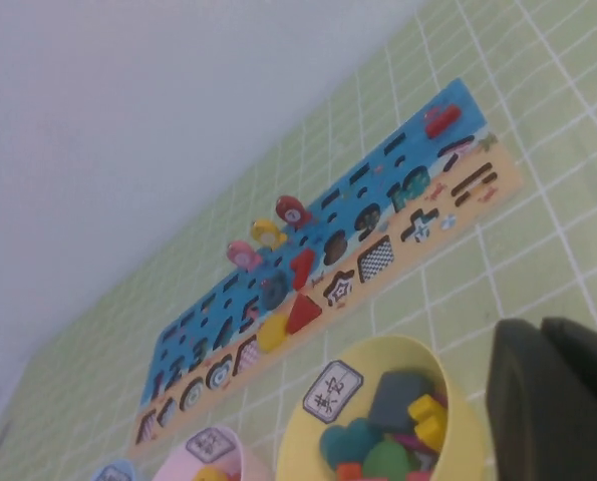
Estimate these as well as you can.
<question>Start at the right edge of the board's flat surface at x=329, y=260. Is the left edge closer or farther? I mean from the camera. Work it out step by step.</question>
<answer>Normal (right, down, forward): (-0.73, -0.54, -0.42)
Result: farther</answer>
